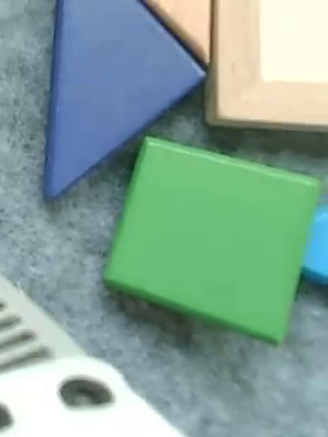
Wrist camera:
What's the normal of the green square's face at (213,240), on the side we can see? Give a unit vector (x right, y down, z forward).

(0.01, -0.12, -0.99)

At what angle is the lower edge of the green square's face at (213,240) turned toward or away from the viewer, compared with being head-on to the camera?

toward by 6°

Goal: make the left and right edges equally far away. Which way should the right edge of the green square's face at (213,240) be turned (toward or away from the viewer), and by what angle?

turn it toward the viewer by 4°

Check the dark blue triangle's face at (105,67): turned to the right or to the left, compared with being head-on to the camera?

right

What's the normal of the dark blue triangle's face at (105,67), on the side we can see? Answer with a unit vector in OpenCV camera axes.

(0.27, 0.01, -0.96)

